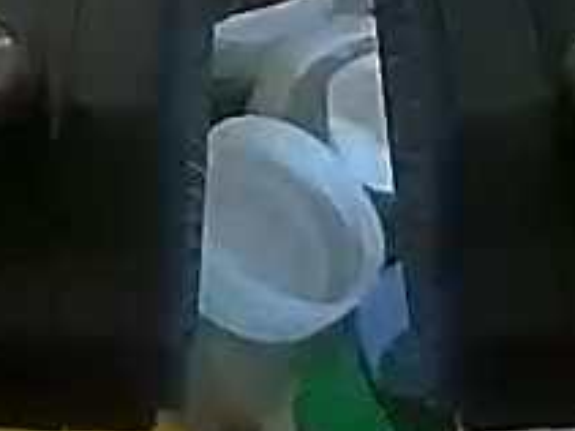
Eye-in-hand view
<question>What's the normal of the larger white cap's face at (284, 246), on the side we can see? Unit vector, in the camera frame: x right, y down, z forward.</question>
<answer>x=-0.20, y=0.25, z=-0.95</answer>
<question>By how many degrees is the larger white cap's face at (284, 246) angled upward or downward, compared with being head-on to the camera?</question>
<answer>16 degrees down</answer>
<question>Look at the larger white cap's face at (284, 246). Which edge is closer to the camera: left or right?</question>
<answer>Right</answer>
